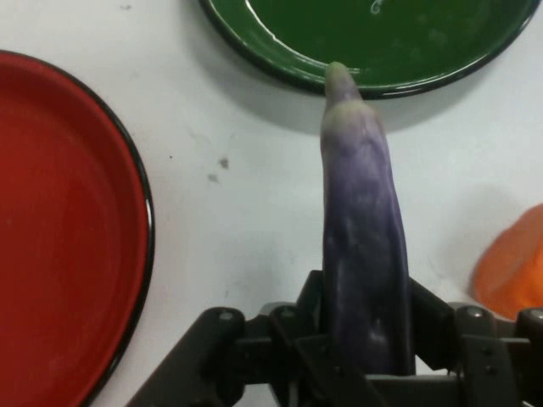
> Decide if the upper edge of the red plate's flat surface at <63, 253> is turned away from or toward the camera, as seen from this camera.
Away from the camera.
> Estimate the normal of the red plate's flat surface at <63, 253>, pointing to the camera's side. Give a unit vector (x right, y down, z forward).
x=-0.04, y=-0.28, z=-0.96
